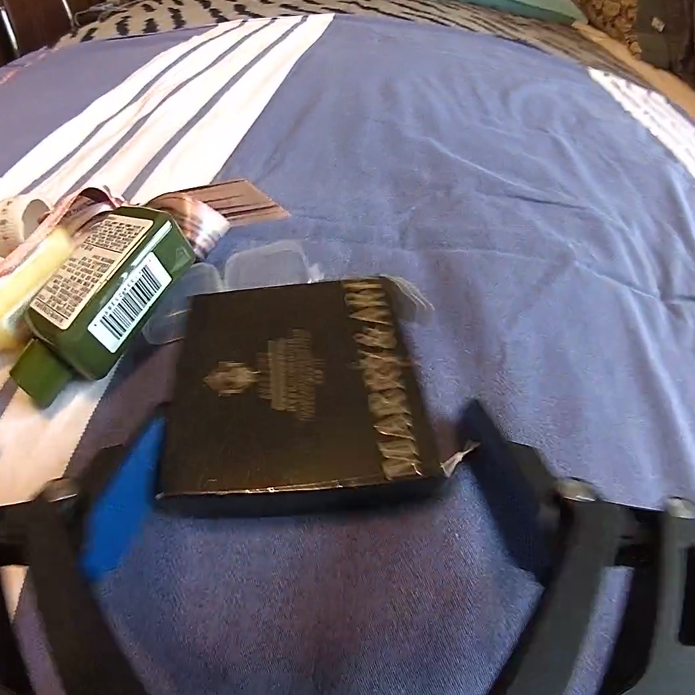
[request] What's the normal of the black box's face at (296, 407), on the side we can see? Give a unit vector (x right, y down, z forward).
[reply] x=-0.01, y=-0.59, z=-0.80
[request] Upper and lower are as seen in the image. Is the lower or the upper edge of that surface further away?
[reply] the upper edge
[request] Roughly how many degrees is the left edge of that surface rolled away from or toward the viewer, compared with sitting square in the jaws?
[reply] away from the viewer by 5 degrees
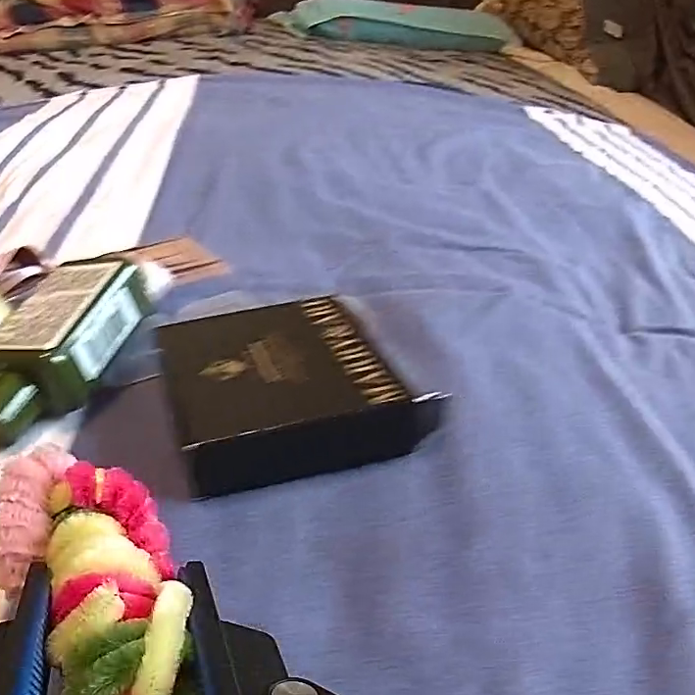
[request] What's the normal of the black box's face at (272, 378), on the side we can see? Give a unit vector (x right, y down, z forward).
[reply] x=0.03, y=-0.84, z=-0.54
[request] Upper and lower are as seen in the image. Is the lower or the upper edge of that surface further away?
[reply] the upper edge
